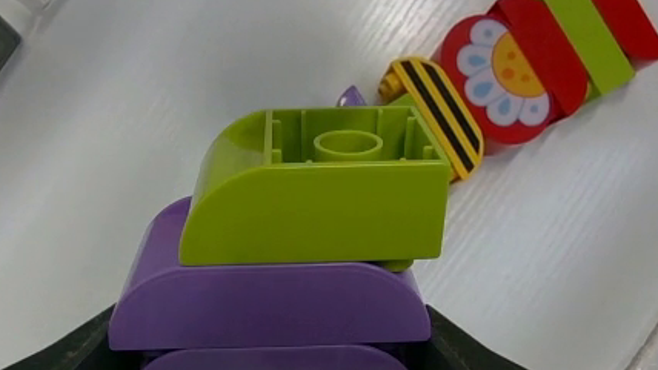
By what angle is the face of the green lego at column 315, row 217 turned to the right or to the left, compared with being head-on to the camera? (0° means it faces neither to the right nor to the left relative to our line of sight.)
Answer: 2° to the right
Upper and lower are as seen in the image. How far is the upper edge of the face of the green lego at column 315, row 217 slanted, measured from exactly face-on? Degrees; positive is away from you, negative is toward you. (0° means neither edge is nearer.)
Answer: -28
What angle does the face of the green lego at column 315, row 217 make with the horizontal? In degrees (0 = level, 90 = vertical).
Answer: 32°
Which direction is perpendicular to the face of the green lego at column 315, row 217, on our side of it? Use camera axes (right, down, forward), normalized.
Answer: (0.06, 0.42, -0.90)
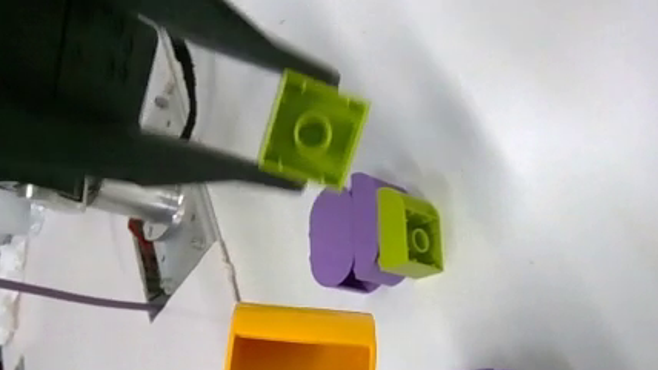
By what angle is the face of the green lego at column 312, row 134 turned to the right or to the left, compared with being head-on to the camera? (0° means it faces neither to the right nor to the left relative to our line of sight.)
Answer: 8° to the right
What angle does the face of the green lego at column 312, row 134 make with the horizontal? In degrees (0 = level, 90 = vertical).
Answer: 62°
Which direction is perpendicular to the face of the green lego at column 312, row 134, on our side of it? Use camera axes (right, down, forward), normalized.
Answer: (0.17, 0.10, -0.98)
